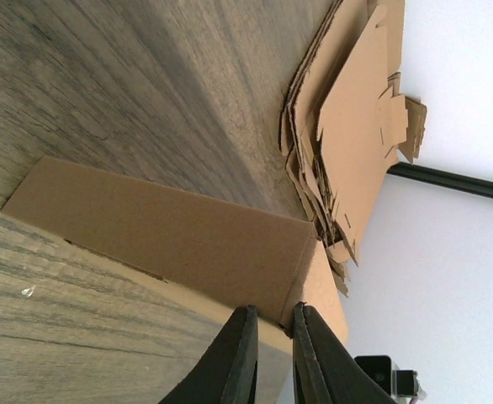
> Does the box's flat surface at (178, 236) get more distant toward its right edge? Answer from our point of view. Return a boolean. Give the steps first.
Normal (right, down, forward): x=-0.31, y=-0.48, z=-0.82
Result: False
